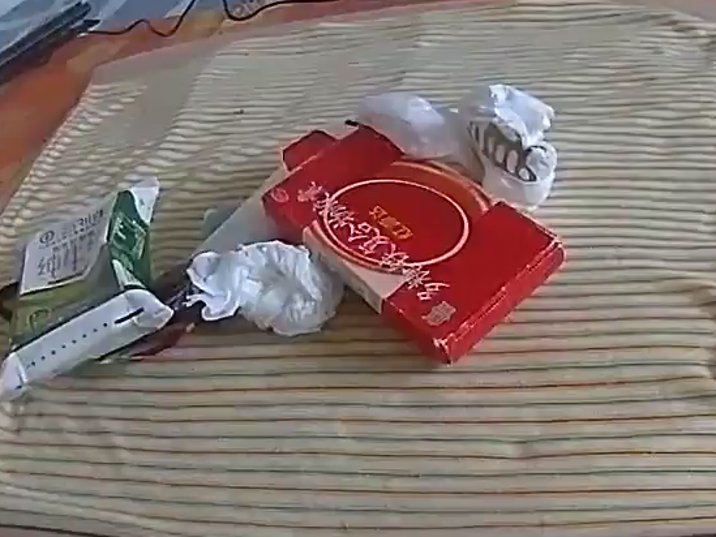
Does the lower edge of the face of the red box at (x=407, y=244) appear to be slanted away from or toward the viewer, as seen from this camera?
Toward the viewer
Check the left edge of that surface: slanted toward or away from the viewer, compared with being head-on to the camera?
Away from the viewer
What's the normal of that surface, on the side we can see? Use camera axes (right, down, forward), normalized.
x=-0.21, y=-0.58, z=-0.79
